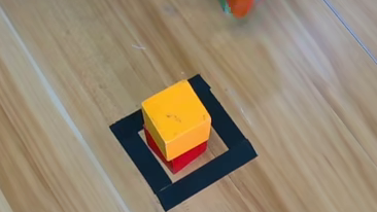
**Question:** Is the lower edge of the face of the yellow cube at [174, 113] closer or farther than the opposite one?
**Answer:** Closer

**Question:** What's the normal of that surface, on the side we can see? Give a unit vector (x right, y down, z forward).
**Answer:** (-0.01, -0.48, -0.87)

